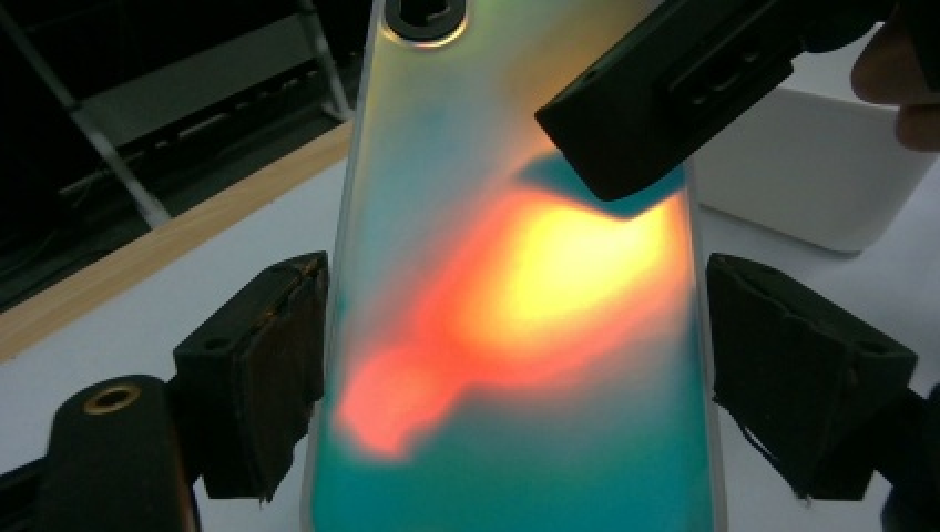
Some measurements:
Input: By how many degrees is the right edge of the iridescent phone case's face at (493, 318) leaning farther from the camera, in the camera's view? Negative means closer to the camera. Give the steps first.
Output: Normal (right, down, forward): x=0.00, y=-0.28, z=-0.96
Result: 3
